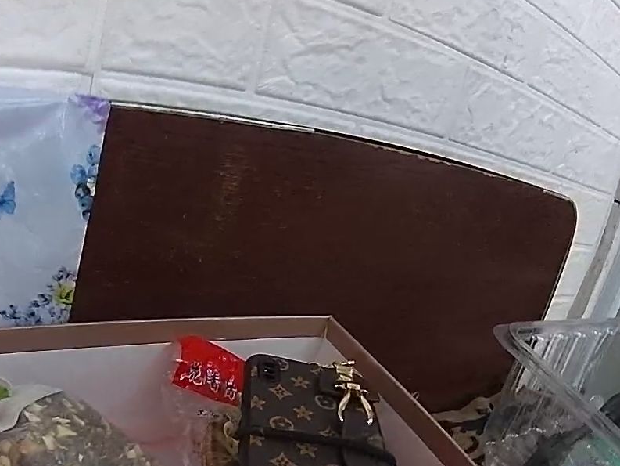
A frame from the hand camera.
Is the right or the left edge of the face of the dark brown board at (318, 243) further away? Right.
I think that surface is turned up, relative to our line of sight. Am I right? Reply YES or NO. NO
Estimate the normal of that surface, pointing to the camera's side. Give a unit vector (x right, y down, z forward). x=0.56, y=0.33, z=-0.76
